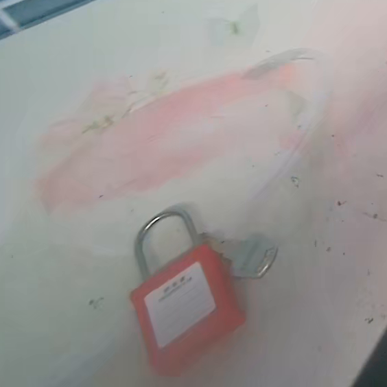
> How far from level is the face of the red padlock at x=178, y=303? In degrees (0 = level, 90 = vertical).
1 degree.
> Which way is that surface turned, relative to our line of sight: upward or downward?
Up.
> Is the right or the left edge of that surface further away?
Left.
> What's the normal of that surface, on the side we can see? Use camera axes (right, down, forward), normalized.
x=-0.41, y=-0.48, z=-0.78
